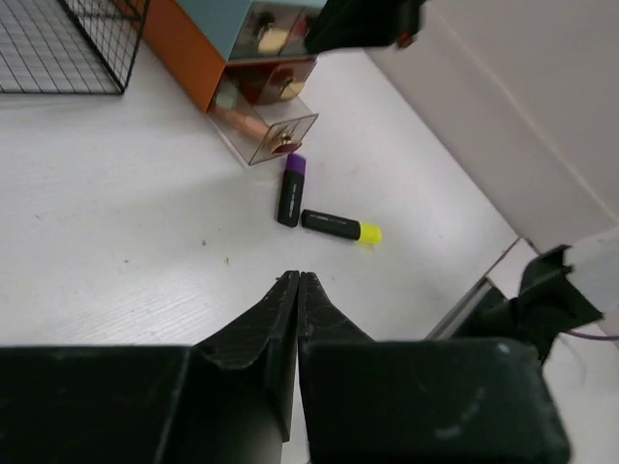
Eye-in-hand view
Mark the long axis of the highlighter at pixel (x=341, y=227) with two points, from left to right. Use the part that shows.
(x=300, y=217) and (x=382, y=237)
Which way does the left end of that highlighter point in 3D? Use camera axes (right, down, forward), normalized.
(-0.91, -0.21, -0.36)
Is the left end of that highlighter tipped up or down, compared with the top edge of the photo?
Up.
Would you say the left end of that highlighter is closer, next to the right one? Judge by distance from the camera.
Yes.
